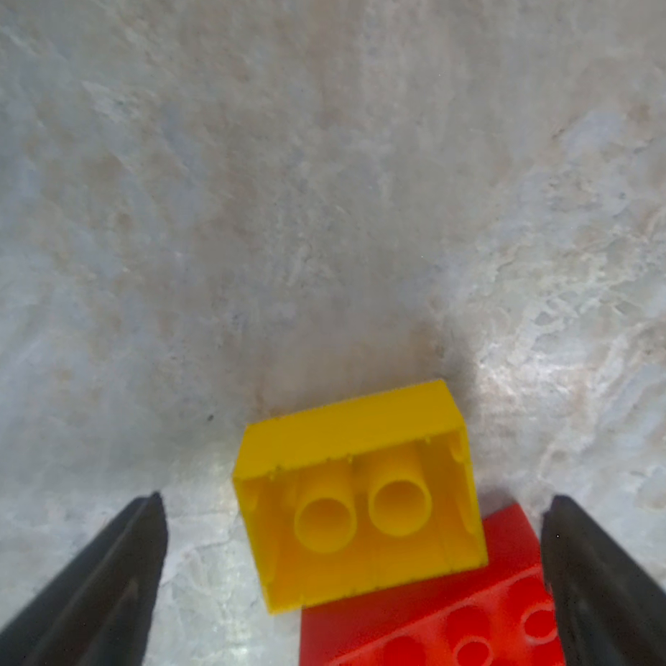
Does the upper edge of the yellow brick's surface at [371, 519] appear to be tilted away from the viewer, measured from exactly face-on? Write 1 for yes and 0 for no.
0
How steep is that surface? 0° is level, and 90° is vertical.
2°
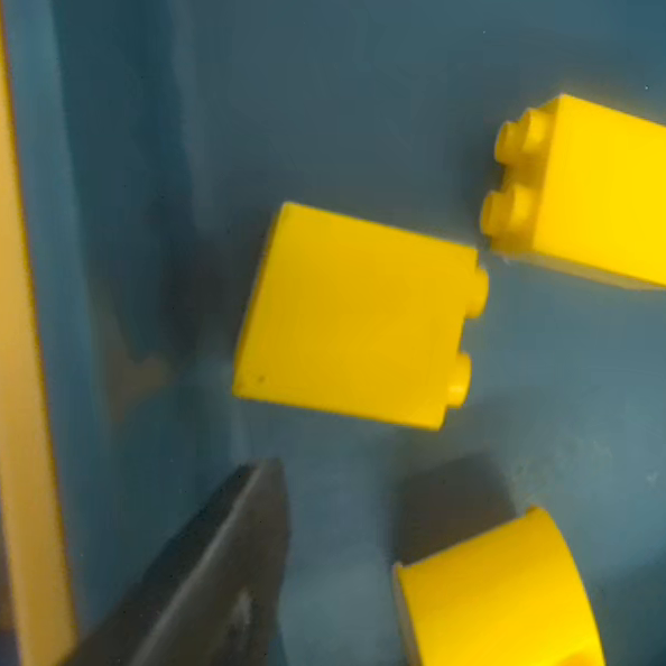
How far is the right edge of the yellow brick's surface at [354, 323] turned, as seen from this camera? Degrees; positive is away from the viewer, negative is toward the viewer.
8
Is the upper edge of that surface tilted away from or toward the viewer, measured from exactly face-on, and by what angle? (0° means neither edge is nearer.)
Toward the viewer by 7°
